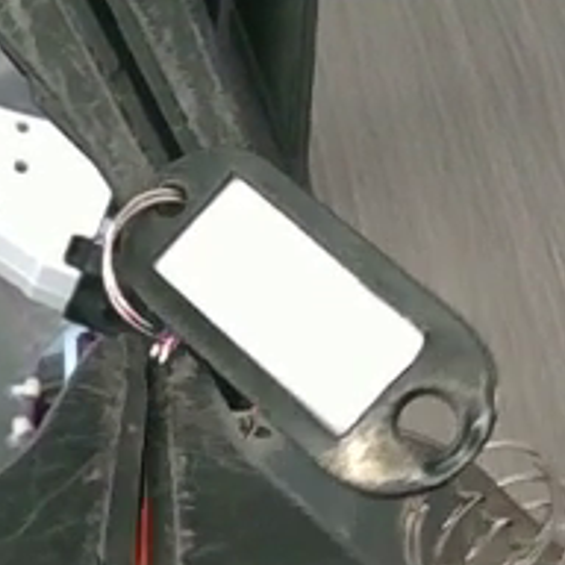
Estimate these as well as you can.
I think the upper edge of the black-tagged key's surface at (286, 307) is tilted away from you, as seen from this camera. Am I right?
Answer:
yes
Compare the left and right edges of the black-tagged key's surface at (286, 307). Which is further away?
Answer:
left
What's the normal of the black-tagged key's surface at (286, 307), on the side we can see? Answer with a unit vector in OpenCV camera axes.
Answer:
[-0.29, -0.39, -0.87]
